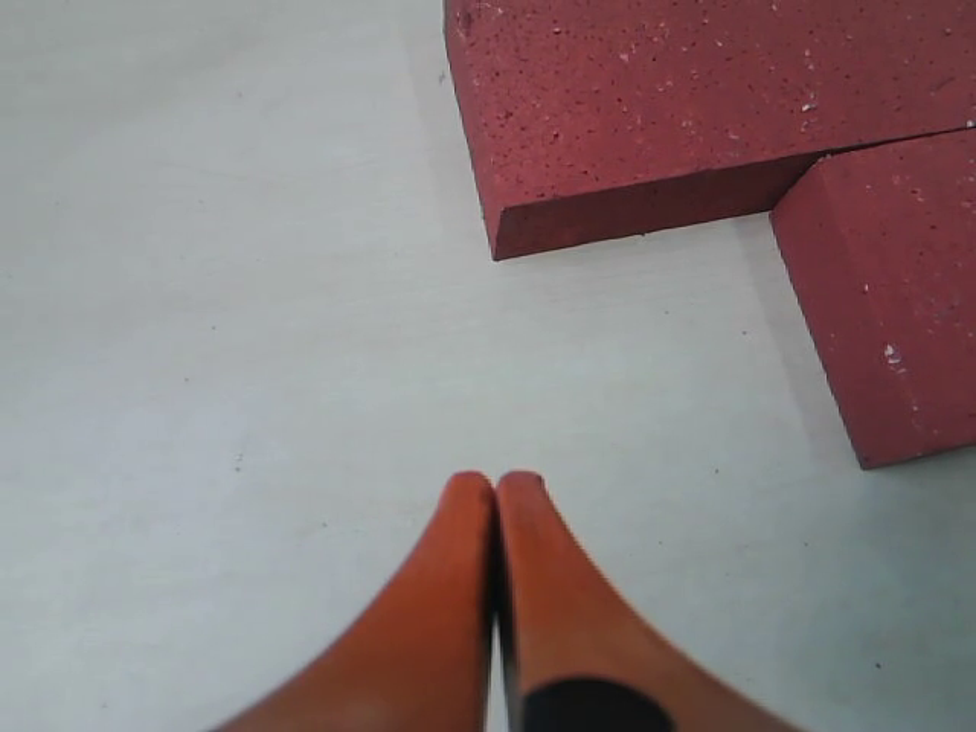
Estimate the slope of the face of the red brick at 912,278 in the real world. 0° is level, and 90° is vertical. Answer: 2 degrees
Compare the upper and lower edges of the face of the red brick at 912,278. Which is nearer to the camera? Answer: lower
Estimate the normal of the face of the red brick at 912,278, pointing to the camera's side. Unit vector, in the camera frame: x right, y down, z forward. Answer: x=0.01, y=-0.30, z=-0.95
